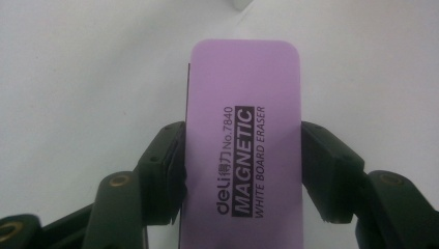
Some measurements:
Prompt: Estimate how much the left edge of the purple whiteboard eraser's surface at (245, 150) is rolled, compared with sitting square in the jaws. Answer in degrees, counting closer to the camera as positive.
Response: 2

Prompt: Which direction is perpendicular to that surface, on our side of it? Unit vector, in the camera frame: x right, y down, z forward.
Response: [0.03, -0.13, -0.99]

